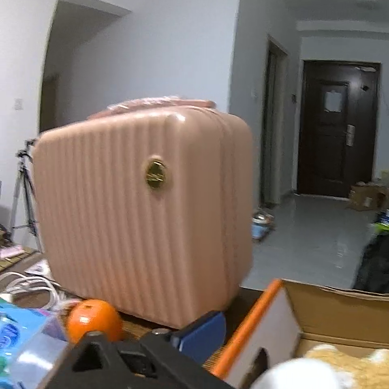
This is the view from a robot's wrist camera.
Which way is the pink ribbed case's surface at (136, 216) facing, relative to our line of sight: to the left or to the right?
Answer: to the left
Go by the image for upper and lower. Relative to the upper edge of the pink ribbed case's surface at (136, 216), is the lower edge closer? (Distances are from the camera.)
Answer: no
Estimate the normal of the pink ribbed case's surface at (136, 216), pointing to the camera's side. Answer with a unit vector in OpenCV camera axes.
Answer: [-0.51, 0.19, -0.84]
